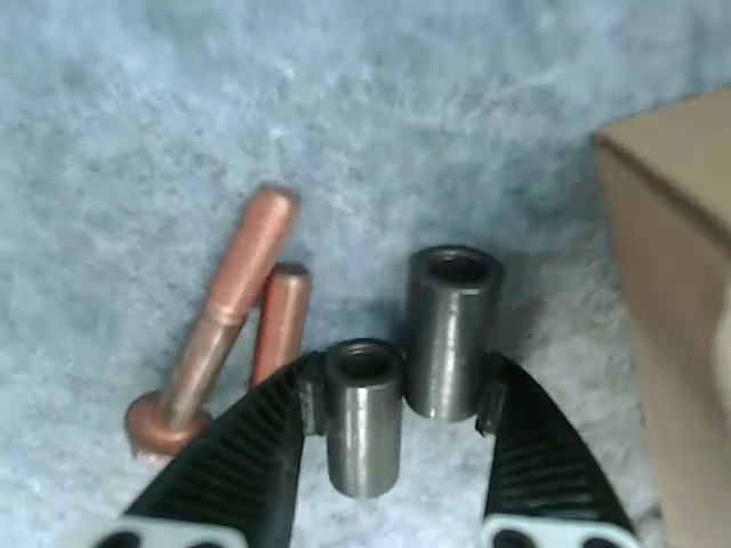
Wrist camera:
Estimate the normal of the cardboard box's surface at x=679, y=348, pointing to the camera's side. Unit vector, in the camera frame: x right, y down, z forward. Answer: [-0.93, 0.27, 0.26]
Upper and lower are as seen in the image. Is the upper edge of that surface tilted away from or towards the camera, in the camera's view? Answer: towards
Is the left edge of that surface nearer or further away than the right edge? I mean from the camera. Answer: further away
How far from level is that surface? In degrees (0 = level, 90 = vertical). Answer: 89 degrees
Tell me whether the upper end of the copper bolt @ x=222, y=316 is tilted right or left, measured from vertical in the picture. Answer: right
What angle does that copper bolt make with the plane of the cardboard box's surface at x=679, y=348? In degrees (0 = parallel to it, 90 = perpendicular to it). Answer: 50 degrees
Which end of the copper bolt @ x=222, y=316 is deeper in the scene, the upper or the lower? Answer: the lower end
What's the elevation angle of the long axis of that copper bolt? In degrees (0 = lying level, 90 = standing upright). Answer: 4 degrees
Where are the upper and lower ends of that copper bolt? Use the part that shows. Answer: x=286, y=187 and x=150, y=461
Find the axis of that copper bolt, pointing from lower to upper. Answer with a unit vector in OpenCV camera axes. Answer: [0.48, -0.78, -0.41]
